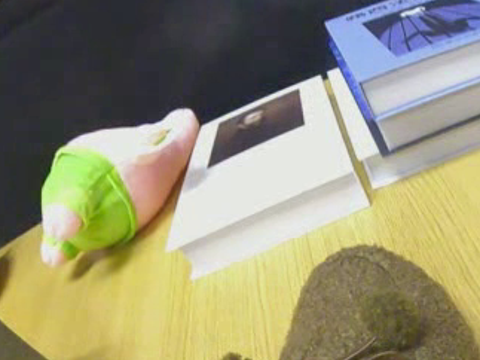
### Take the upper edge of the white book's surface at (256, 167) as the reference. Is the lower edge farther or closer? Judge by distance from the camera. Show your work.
Normal (right, down, forward): [-0.48, -0.76, -0.44]
Result: Closer

